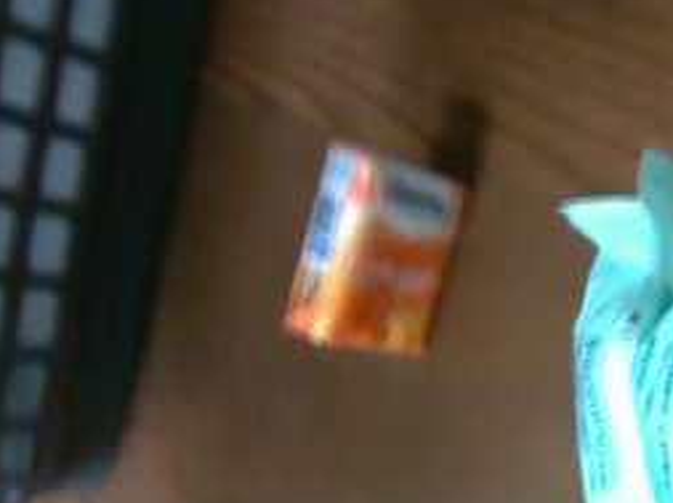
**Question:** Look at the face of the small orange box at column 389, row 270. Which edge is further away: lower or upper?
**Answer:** lower

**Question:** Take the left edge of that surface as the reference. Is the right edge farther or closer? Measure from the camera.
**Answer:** farther

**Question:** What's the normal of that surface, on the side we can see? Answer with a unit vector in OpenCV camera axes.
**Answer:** (0.57, 0.26, -0.78)

